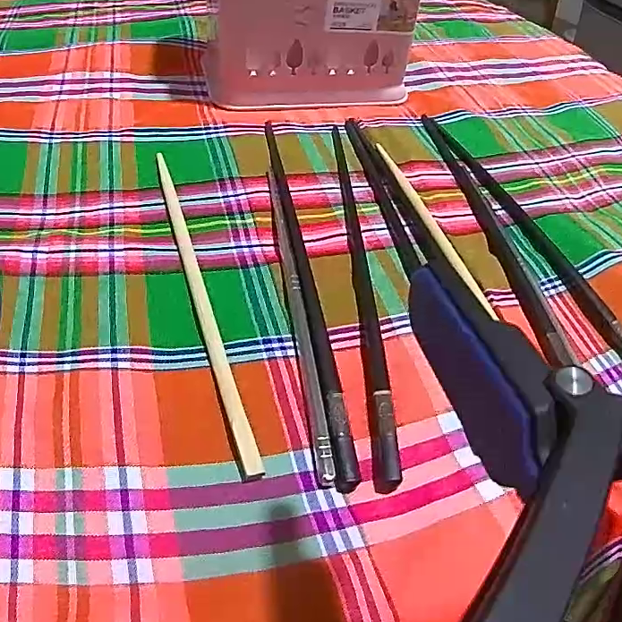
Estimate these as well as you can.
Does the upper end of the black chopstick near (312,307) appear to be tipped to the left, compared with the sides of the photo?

yes

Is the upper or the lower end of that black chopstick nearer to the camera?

lower

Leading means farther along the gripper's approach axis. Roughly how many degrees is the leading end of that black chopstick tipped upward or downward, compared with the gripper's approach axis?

up by 14 deg

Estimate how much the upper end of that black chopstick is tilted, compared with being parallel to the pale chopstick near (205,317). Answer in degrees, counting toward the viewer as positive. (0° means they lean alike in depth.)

-3

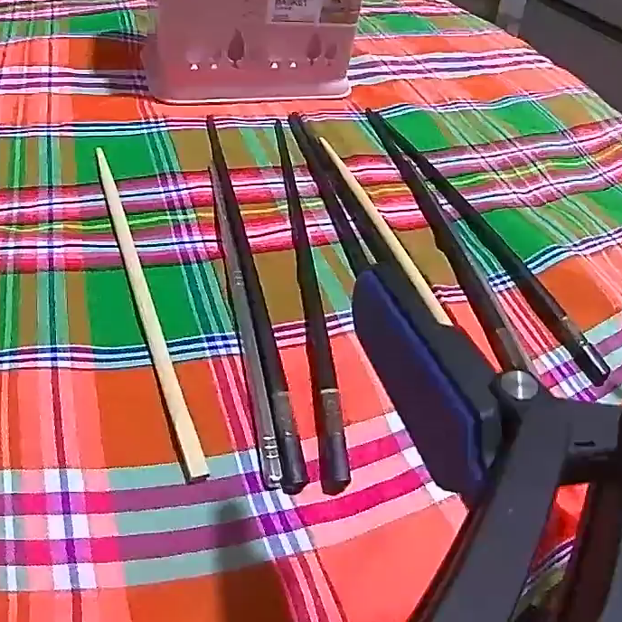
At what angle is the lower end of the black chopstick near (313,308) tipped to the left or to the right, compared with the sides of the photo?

right by 9 deg

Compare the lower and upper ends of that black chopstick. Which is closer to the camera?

lower

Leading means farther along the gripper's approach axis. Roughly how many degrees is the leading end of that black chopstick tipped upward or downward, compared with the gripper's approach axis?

up by 13 deg

